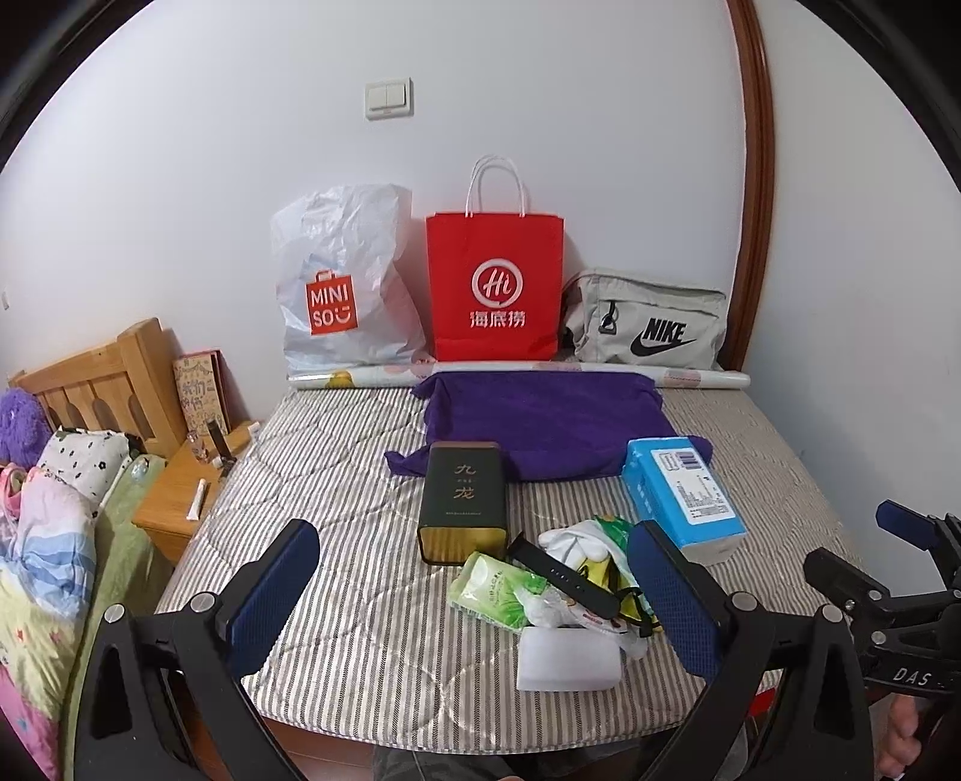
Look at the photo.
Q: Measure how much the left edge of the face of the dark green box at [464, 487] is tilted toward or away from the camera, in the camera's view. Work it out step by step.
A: Normal (right, down, forward): (0.00, -0.86, -0.51)
Result: 2 degrees away from the camera
